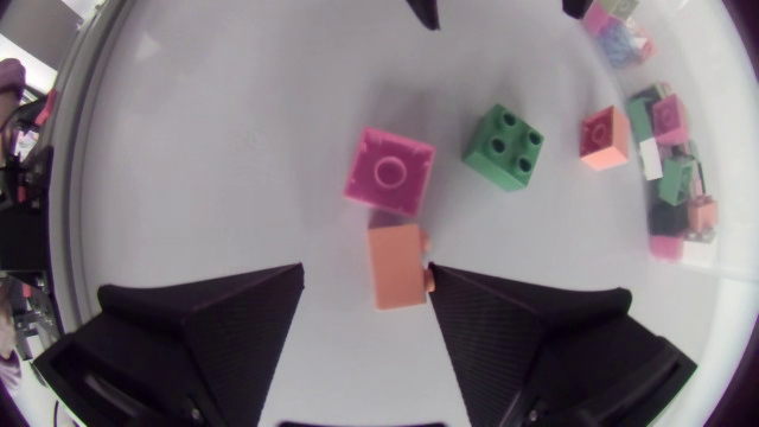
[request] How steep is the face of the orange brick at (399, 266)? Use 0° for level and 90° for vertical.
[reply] 2 degrees
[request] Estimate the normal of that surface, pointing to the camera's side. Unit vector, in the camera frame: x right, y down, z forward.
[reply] x=0.02, y=-0.04, z=-1.00
